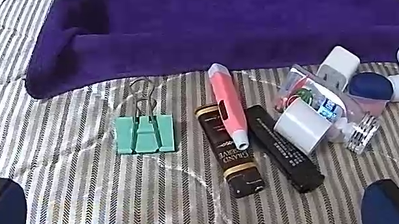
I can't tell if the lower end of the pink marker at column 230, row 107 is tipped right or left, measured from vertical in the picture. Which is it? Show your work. Ends: lower column 244, row 150; upper column 215, row 64
Result: Right
